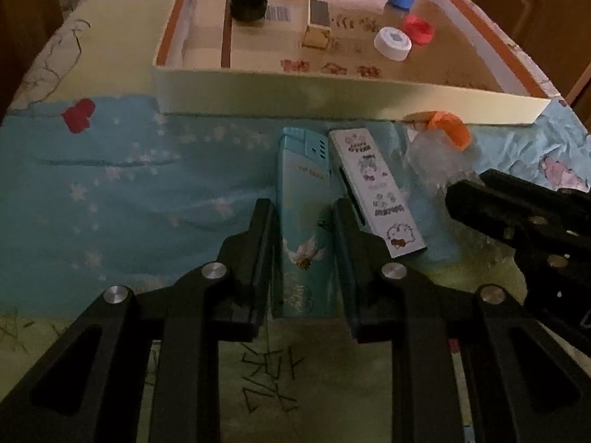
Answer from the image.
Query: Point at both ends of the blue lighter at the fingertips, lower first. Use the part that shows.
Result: column 310, row 318 and column 299, row 126
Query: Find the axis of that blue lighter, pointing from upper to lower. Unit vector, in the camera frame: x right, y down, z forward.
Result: [0.04, 0.94, -0.34]
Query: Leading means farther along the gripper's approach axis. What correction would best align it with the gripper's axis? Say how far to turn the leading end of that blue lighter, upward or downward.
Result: turn it down by 38°
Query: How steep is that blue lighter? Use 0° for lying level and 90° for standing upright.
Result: 5°
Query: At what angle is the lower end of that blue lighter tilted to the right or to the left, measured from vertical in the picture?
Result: right by 3°
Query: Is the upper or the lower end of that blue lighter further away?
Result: upper
